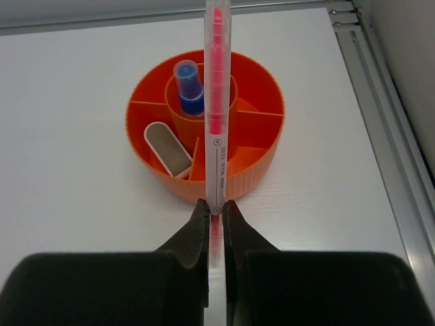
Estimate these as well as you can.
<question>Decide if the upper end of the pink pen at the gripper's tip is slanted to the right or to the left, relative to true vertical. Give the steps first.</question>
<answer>Ends: upper (218, 0); lower (215, 236)
Axis, lower to upper (right, down, forward): x=0.02, y=-0.87, z=-0.49
Up: x=-0.06, y=-0.41, z=-0.91
Result: right</answer>
